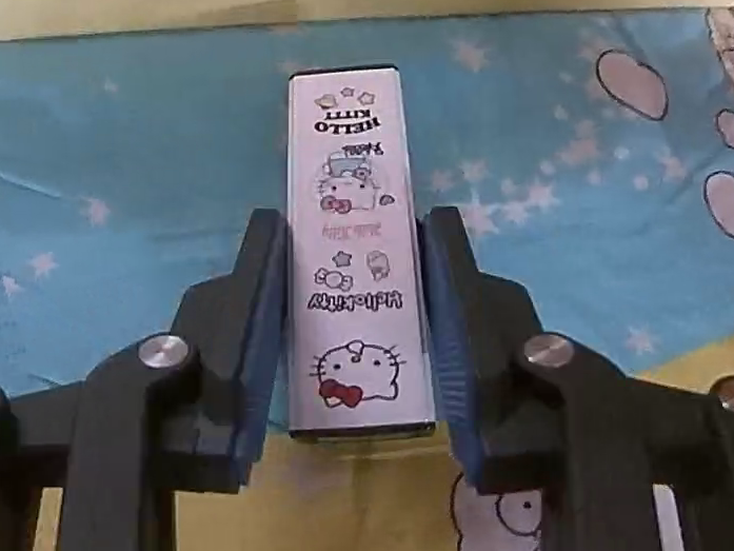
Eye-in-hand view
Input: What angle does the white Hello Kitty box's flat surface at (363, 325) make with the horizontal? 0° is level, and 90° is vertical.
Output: 11 deg
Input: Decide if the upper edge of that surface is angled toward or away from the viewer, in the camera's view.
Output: away from the viewer
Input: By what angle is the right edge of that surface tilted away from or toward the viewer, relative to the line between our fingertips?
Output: toward the viewer by 5 deg
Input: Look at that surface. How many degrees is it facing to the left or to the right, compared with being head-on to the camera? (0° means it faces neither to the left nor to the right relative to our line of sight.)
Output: to the left by 4 deg
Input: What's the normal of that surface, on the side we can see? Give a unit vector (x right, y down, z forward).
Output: [-0.07, -0.27, -0.96]
